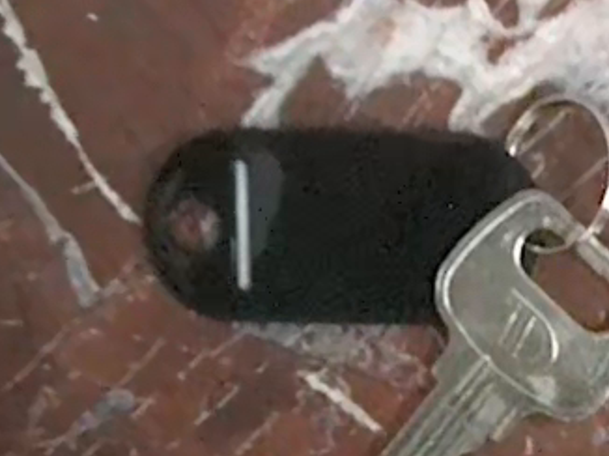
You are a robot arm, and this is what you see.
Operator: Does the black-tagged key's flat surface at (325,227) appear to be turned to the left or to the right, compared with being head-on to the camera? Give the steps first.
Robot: Normal (right, down, forward): x=-0.26, y=-0.09, z=-0.96
Result: Left
